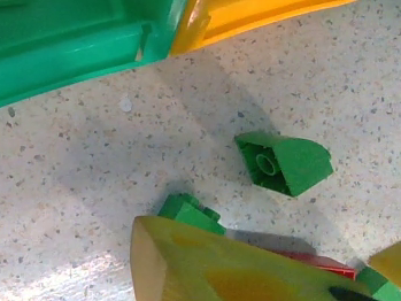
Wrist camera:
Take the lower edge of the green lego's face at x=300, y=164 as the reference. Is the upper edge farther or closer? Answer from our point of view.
closer
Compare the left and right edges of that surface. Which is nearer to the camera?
left
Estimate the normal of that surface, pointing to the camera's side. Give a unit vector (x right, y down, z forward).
(0.53, 0.13, -0.84)
